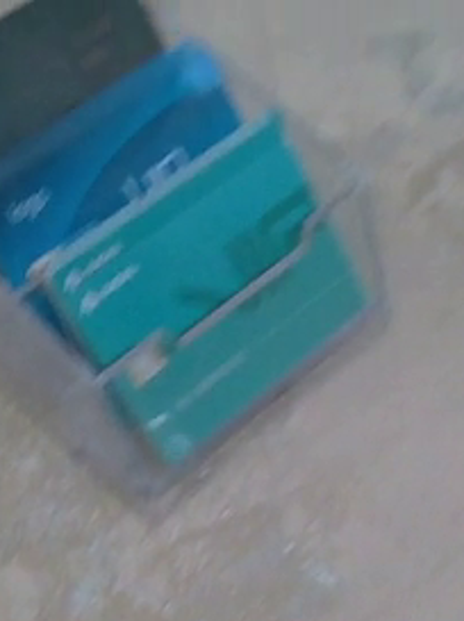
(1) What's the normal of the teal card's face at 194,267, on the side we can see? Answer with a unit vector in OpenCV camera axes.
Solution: [0.49, -0.10, -0.87]
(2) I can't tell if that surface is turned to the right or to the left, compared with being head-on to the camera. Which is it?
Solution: To the right.
